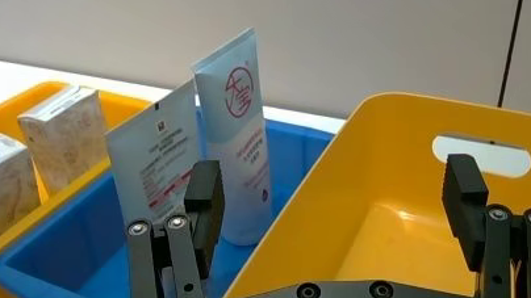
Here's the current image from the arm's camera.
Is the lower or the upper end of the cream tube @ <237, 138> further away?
Lower

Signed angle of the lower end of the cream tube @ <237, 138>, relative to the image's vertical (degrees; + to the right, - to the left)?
9

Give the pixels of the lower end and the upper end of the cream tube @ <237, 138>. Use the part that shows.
<255, 245> and <220, 32>

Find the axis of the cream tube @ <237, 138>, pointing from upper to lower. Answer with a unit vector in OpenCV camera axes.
[0.12, 0.84, 0.53]

